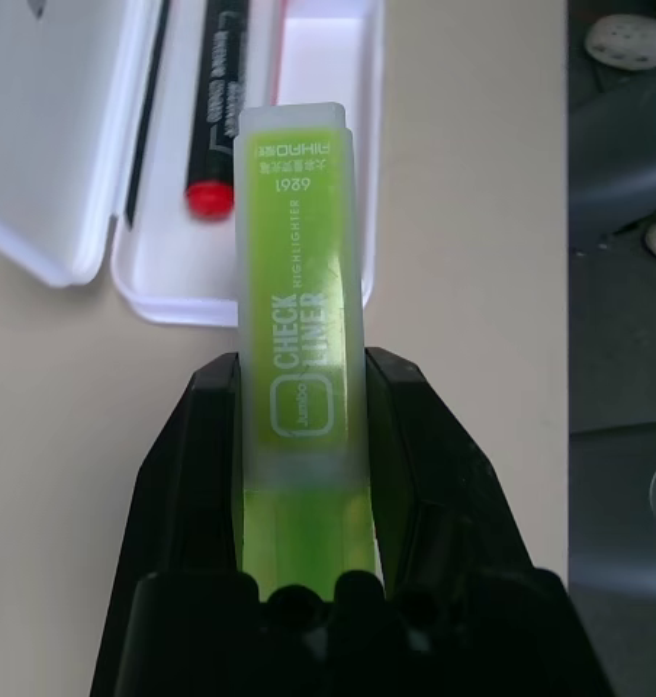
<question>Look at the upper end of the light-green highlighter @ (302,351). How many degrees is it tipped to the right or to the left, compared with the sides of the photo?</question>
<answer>left by 1°</answer>
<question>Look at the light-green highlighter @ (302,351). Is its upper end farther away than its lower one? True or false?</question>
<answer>true</answer>
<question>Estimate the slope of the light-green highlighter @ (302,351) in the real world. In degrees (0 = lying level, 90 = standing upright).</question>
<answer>10°</answer>
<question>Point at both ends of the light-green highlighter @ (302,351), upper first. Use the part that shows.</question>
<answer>(297,105) and (306,599)</answer>
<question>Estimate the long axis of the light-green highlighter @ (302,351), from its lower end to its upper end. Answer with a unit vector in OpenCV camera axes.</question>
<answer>x=-0.02, y=-0.99, z=0.14</answer>
